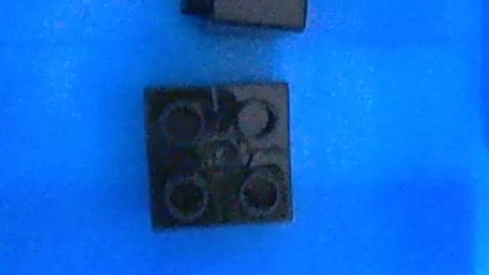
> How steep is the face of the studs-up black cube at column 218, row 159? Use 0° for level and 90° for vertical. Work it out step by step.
Normal (right, down, forward): [0.15, 0.05, -0.99]
Up: [0.14, 0.07, -0.99]
Result: 1°
